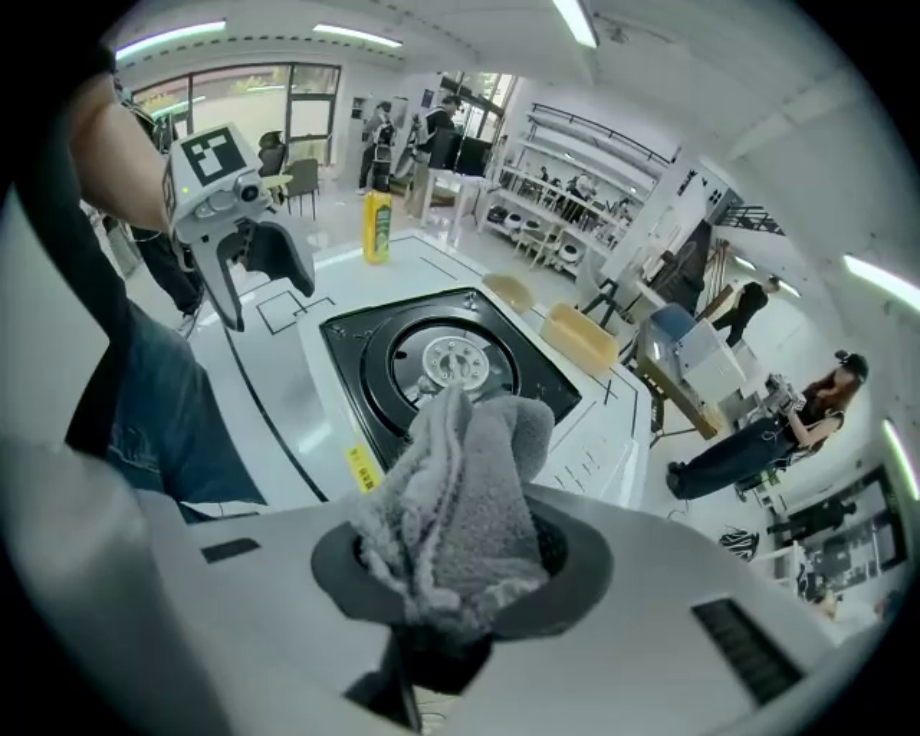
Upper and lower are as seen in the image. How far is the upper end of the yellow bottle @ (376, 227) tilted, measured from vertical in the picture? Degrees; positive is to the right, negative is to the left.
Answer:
3
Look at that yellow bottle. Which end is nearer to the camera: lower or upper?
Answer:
the upper end
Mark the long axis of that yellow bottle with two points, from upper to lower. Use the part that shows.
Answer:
(378, 190) and (374, 263)
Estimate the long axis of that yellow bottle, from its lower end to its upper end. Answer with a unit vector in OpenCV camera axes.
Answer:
x=0.26, y=-0.60, z=-0.76
